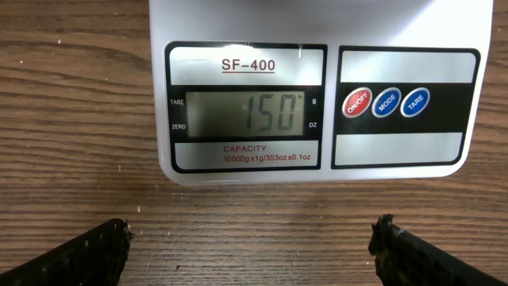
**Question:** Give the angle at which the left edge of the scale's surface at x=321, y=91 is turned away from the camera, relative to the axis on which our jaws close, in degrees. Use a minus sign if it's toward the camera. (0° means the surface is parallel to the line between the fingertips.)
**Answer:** -6

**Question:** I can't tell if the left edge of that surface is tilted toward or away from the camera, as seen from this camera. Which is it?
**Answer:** Toward.

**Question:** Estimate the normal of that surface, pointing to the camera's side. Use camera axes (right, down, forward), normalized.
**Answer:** [0.10, 0.20, -0.97]

